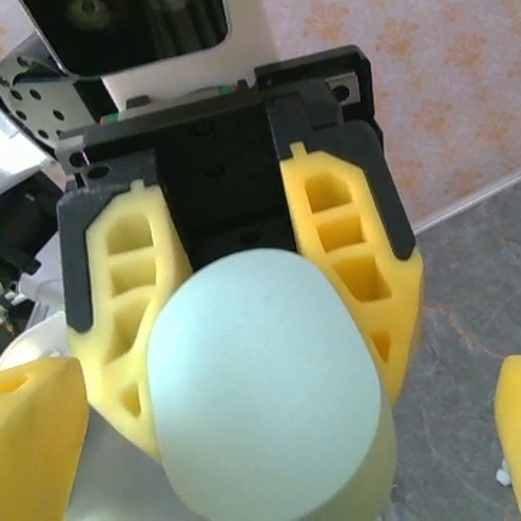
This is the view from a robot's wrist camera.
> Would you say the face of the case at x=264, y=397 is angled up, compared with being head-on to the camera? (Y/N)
Y
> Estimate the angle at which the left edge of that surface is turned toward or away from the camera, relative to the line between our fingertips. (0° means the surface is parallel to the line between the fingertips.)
10° away from the camera
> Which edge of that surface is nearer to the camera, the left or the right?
the right edge
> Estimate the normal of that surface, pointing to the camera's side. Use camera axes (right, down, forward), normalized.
(-0.22, -0.58, -0.78)
